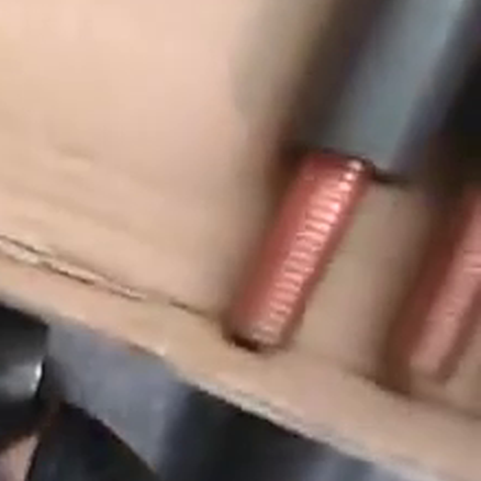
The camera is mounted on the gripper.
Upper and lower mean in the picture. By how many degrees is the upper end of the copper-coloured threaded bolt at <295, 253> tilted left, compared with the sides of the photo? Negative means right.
-27
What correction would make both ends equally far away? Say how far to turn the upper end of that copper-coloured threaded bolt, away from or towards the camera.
turn it towards the camera by 5 degrees
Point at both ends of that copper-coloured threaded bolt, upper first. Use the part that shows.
<344, 156> and <247, 346>
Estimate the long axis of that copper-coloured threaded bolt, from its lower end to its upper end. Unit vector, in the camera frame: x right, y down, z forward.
(0.41, -0.91, 0.08)
